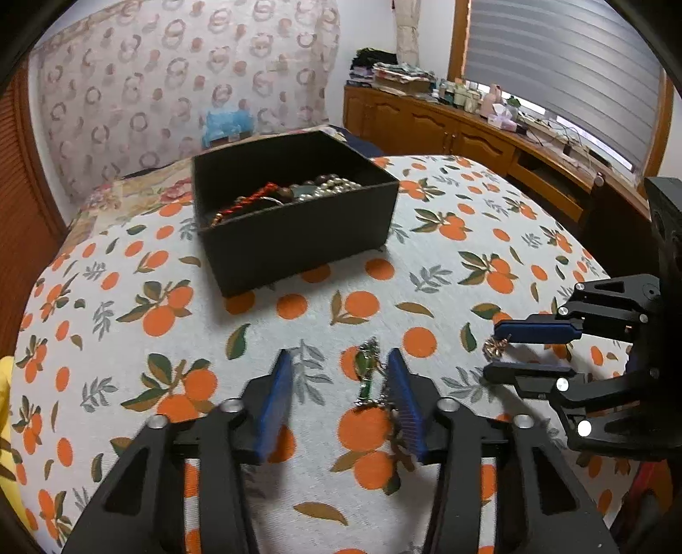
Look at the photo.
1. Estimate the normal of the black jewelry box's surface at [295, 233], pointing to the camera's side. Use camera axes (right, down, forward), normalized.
[0.47, 0.68, -0.56]
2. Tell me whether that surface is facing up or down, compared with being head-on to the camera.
down
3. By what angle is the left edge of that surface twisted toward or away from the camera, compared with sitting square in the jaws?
toward by 28 deg
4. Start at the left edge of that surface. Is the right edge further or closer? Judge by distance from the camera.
further
